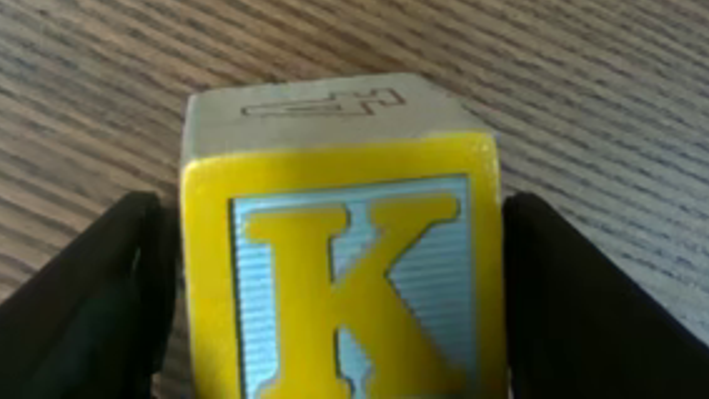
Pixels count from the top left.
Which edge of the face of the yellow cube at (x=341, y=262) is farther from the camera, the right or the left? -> Right.
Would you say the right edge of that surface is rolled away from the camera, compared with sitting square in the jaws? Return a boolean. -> True
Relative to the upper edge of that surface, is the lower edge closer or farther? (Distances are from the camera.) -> Farther.
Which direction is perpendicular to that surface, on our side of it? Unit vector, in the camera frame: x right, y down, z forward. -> x=0.16, y=0.32, z=-0.93
